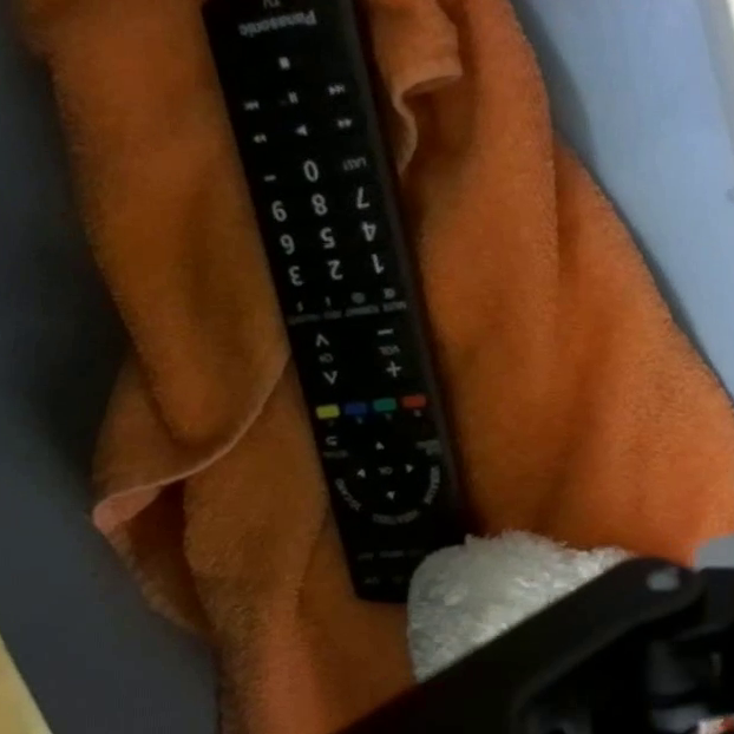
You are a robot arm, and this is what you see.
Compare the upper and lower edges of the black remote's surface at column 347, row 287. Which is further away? the lower edge
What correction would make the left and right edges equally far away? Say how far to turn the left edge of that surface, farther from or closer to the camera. turn it closer to the camera by 25°
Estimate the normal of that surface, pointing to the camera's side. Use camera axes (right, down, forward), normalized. [-0.39, 0.21, -0.89]
